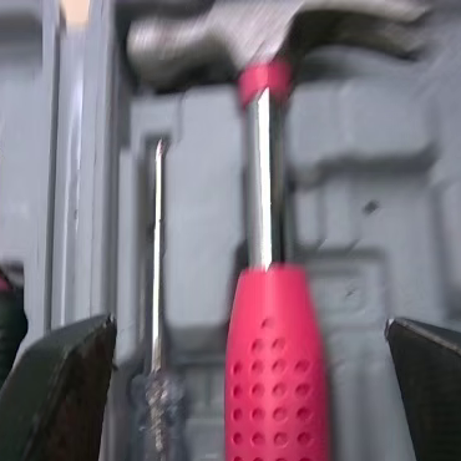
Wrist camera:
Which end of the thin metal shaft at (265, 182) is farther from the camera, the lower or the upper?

upper

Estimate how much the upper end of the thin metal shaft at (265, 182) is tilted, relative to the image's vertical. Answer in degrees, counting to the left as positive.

2

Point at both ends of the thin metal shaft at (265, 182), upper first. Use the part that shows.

(262, 90) and (268, 268)

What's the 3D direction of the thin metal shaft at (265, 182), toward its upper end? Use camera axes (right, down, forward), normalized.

x=-0.02, y=-0.96, z=0.27

